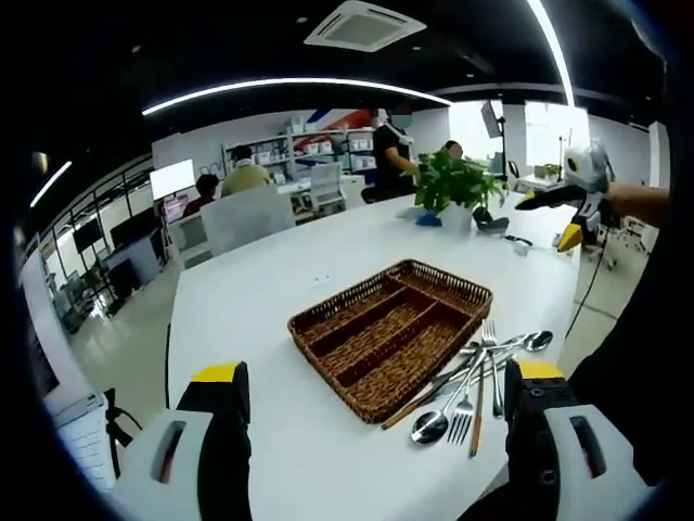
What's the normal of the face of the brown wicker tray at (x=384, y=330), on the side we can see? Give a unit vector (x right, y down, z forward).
[-0.14, -0.89, -0.44]
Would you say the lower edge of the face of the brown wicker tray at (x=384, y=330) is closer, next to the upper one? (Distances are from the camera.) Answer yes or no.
Yes
